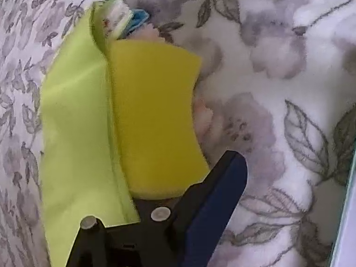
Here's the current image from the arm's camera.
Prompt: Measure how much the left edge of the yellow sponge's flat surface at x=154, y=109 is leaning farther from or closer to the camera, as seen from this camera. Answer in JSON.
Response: {"direction": "closer", "degrees": 7}

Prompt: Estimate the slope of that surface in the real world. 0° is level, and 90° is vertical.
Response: 43 deg

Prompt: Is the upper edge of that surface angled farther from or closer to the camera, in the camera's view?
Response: farther

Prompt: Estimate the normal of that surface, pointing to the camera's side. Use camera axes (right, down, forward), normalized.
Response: x=0.17, y=-0.35, z=-0.92

